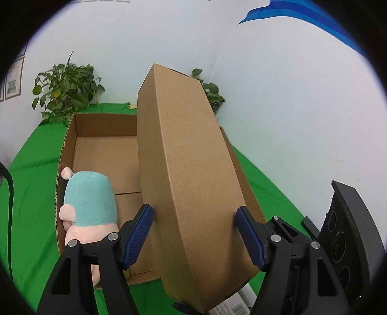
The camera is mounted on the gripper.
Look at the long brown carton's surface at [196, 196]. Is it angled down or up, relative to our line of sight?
Up.
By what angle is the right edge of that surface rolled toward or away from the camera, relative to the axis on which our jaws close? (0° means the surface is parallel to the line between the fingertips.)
29° away.
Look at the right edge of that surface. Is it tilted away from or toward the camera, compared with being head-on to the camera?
Away.
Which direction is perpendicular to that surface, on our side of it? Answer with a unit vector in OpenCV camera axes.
[0.49, -0.48, -0.73]
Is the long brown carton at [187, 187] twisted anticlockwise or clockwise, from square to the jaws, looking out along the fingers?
Anticlockwise.
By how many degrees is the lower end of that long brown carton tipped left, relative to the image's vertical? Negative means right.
-12
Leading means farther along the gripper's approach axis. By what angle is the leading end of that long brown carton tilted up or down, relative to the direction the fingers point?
53° up.
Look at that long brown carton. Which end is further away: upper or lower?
Upper.
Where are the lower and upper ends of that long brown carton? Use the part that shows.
[217, 309] and [163, 62]
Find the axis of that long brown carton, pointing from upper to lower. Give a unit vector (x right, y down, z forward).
[0.22, 0.88, -0.43]
